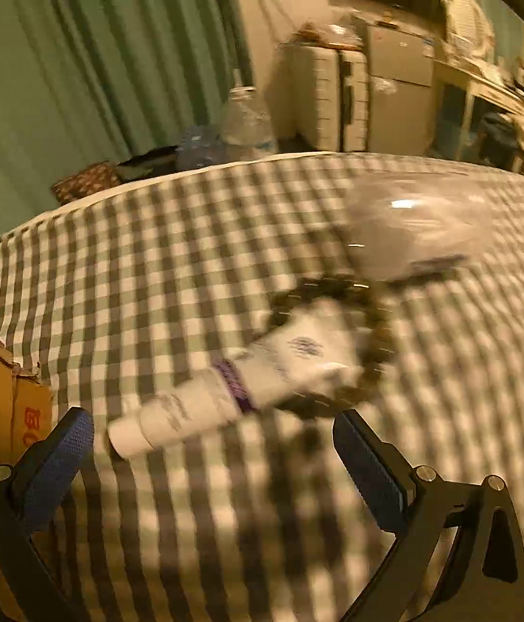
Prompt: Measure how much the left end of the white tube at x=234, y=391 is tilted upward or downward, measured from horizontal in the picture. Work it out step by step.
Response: Ends: left x=111, y=444; right x=352, y=329
Result: down by 26°

